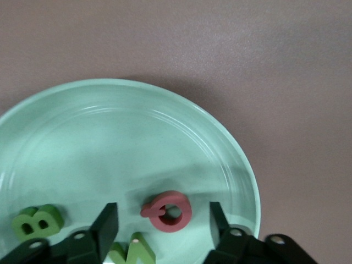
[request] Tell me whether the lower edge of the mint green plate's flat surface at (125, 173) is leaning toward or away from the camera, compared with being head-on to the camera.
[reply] Away from the camera
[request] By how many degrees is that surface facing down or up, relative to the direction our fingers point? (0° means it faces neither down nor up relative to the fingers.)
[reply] 8° down
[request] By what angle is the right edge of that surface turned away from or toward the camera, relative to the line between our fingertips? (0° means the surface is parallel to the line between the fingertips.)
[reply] 1° away from the camera
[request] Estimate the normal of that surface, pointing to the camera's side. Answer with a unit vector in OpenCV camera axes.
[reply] [0.03, 0.24, -0.97]
